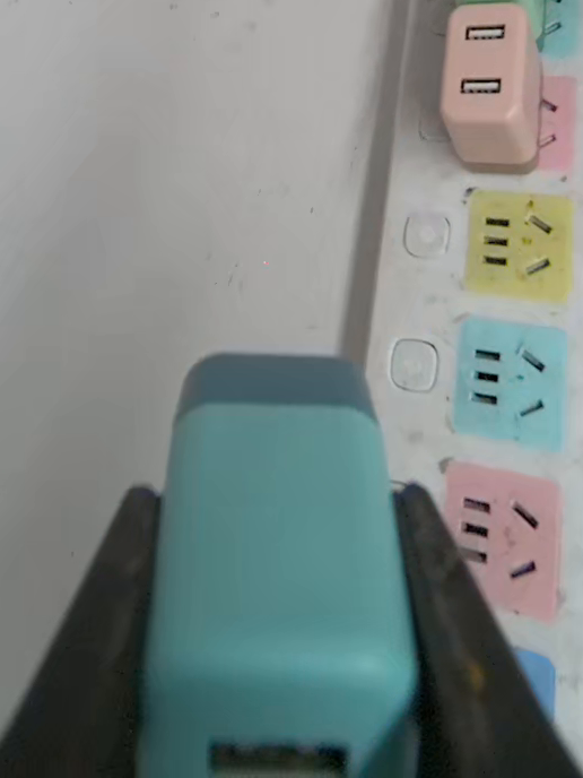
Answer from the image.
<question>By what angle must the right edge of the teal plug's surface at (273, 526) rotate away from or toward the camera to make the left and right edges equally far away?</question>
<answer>turn it 1° toward the camera</answer>
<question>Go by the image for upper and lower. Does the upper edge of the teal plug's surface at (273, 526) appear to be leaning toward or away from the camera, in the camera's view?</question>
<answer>away</answer>
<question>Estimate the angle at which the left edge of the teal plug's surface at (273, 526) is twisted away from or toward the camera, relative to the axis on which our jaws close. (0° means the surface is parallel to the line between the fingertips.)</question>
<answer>1° toward</answer>
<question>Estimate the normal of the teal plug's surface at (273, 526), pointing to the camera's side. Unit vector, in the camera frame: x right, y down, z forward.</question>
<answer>x=0.02, y=-0.75, z=-0.66</answer>
